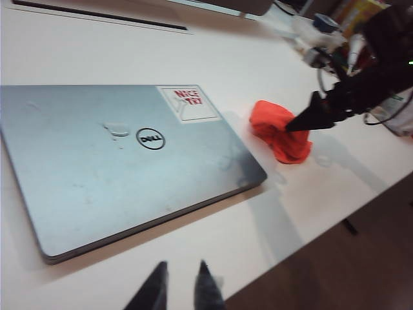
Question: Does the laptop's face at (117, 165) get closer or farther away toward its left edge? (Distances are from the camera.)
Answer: closer

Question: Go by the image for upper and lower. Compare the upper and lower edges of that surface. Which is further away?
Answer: upper

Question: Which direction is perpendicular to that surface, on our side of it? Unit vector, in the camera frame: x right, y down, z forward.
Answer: (0.43, -0.64, -0.64)

